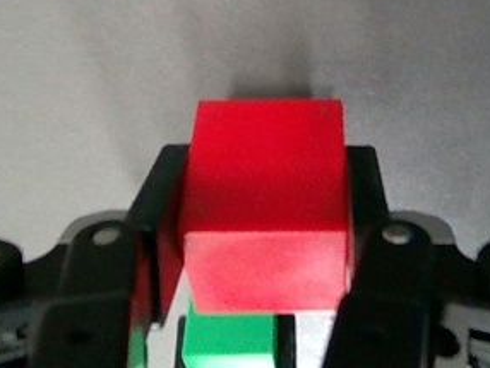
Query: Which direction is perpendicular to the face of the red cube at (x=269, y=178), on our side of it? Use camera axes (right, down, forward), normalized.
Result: [-0.12, -0.51, -0.85]
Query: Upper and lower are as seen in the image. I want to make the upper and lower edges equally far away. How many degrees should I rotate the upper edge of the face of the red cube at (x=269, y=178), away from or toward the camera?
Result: Turn it toward the camera by 31 degrees
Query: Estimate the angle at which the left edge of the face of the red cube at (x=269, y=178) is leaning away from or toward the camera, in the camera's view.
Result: Away by 6 degrees
